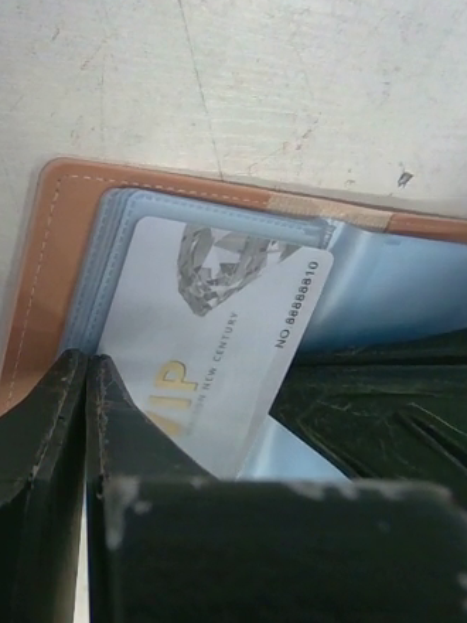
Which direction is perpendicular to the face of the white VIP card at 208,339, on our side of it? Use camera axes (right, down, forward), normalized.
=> [0.39, 0.43, -0.81]
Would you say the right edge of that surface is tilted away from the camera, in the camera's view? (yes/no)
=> yes
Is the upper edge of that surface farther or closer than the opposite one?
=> closer
